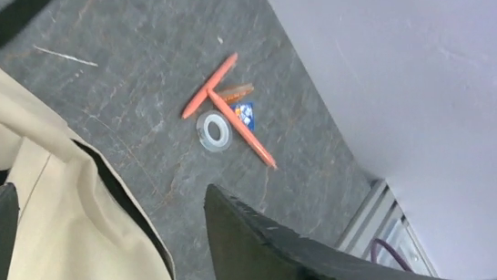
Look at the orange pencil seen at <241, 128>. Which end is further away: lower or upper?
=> the lower end
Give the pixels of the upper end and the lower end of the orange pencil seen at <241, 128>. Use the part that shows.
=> <207, 89> and <276, 168>
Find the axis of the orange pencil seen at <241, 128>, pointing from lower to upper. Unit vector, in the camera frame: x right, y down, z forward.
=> [-0.55, -0.66, -0.51]
